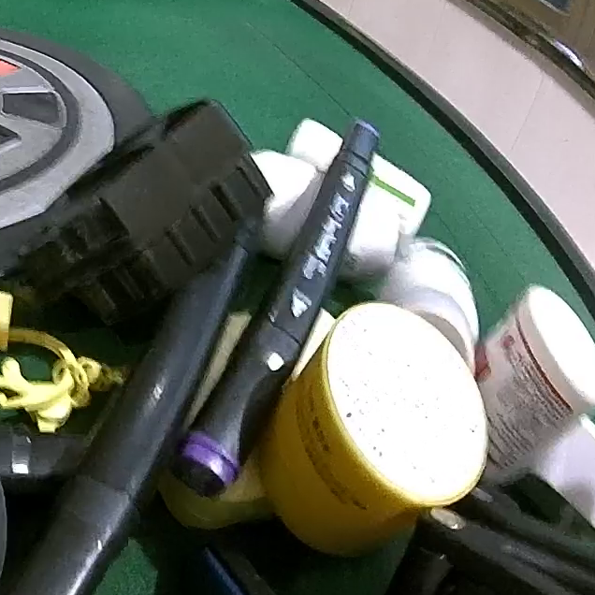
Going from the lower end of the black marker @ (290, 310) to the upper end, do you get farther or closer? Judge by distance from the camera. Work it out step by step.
Ends: upper (367, 122); lower (191, 489)
Axis, lower to upper (right, down, forward): (0.34, -0.65, 0.68)
Result: farther

